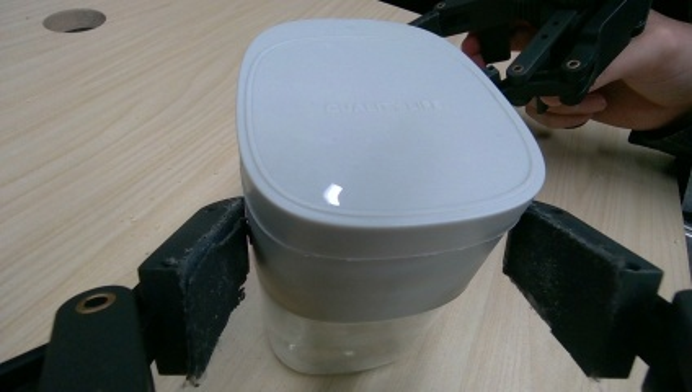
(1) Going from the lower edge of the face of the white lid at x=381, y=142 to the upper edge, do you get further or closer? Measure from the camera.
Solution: further
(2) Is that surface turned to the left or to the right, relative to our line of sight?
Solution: right
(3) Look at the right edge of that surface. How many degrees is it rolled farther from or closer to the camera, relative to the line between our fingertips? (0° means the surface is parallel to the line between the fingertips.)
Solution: farther by 6°
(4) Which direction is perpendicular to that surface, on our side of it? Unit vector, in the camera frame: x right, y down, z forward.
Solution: (0.10, -0.61, -0.79)
